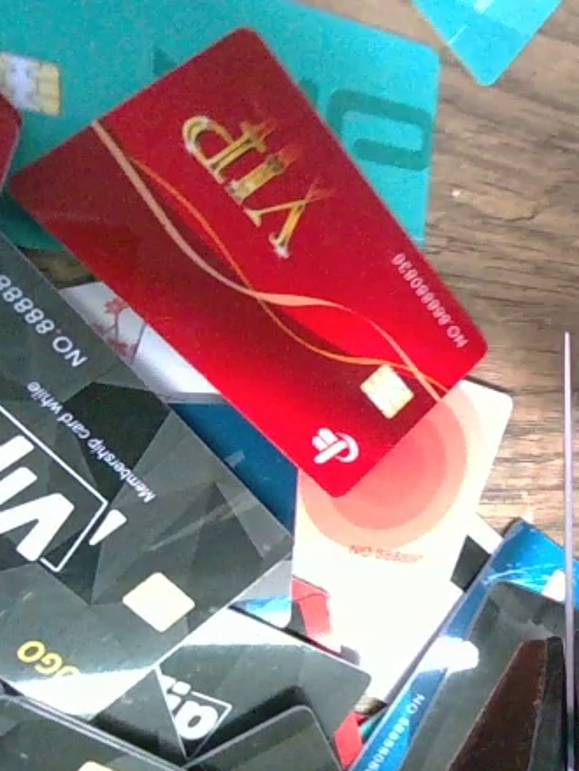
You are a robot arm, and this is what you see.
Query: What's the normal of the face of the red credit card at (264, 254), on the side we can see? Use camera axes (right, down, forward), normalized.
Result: x=0.24, y=0.10, z=-0.97
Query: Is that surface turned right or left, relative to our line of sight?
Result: Right
